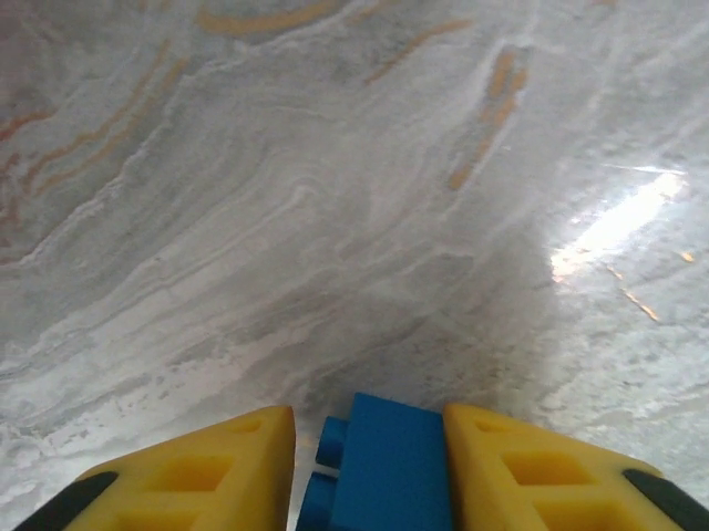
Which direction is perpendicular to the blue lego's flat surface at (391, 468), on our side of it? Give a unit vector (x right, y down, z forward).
(0.15, -0.88, -0.45)

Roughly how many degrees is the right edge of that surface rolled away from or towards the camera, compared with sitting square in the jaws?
Away from the camera by 10°.

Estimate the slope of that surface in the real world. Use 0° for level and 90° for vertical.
85°.

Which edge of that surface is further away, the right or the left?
The right edge.

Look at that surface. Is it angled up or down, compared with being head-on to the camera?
Up.

